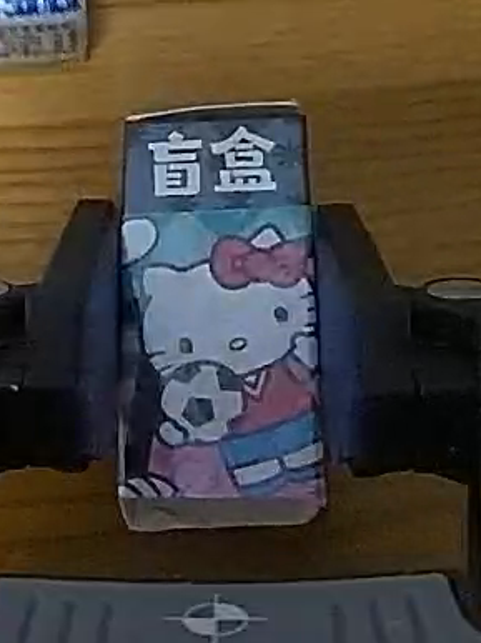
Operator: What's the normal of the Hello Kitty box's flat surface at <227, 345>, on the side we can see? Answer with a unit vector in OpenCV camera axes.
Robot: (0.00, -0.30, -0.95)
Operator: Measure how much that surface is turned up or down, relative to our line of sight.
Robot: Up by 16 degrees.
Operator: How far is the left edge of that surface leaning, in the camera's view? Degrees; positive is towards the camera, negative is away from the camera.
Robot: -1
